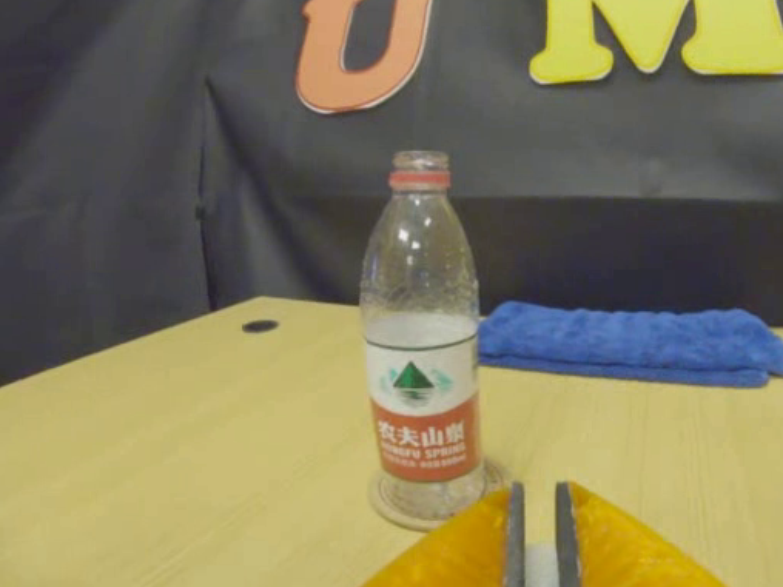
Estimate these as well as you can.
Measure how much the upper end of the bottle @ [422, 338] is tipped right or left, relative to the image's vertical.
left by 2°
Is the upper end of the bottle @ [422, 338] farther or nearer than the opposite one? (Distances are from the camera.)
nearer
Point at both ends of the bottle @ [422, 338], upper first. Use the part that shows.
[423, 151] and [435, 524]
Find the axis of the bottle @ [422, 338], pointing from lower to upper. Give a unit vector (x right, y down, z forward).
x=-0.02, y=-1.00, z=-0.08
